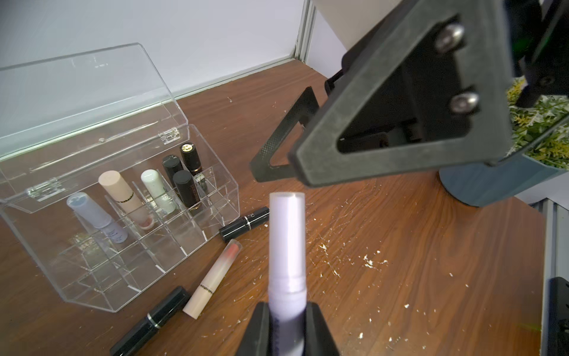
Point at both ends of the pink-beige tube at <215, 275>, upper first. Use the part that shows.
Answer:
<238, 241> and <189, 315>
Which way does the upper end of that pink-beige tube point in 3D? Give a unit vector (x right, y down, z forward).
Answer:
x=0.45, y=-0.65, z=0.62
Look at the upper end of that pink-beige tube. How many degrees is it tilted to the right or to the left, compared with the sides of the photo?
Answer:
33° right.
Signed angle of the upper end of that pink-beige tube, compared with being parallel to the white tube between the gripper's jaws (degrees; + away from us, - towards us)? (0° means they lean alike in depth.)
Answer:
19
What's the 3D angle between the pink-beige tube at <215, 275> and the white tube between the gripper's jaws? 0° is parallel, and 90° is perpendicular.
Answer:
40°.
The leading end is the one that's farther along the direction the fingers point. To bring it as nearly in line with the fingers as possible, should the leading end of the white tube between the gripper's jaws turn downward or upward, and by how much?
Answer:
Turn it 54° down.
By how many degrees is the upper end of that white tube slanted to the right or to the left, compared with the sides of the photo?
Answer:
0°.
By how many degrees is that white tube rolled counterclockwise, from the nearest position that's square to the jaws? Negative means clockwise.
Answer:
0
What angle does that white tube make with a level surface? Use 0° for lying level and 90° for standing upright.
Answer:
26°.
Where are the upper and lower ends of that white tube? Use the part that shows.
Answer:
<286, 192> and <287, 355>
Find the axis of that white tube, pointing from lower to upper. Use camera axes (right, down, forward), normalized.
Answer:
x=-0.01, y=-0.97, z=0.22
